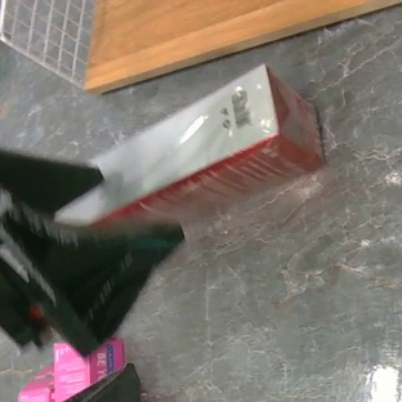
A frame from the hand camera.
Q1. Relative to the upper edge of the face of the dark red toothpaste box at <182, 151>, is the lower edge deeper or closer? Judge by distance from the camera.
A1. Closer

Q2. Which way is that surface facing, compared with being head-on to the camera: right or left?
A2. Left

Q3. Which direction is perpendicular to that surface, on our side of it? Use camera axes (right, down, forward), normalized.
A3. [-0.63, -0.21, -0.75]

